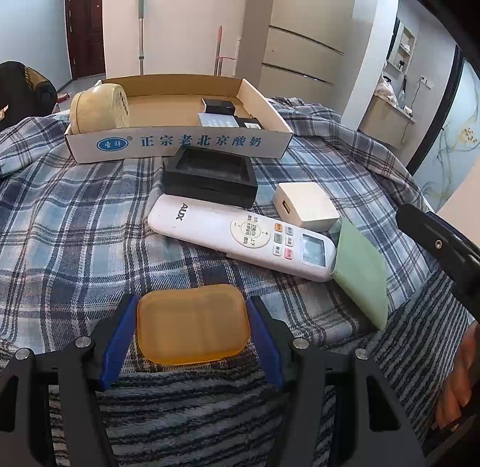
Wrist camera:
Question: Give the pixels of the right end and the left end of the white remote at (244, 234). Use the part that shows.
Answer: (335, 265) and (151, 206)

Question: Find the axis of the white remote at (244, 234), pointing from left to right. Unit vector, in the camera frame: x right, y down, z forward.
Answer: [0.95, 0.30, 0.07]

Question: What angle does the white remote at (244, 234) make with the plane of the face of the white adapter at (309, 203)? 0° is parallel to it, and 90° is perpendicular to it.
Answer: 0°

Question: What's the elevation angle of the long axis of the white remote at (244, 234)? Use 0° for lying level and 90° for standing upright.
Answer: 0°

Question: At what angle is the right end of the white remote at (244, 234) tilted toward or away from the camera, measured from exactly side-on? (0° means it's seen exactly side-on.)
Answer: away from the camera by 6°

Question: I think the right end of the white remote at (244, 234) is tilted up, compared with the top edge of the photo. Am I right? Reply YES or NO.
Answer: NO

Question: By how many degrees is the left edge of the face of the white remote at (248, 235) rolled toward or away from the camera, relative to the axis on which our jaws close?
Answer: toward the camera by 3°

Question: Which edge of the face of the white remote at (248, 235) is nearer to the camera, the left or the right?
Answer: the left edge

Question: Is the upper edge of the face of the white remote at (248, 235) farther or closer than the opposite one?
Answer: farther

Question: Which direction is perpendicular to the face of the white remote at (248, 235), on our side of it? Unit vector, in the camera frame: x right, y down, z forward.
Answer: [0.23, -0.58, -0.78]

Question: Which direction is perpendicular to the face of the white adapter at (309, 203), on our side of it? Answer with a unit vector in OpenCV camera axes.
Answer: [0.24, -0.57, -0.79]

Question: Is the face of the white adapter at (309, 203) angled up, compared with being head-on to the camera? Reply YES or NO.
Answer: YES

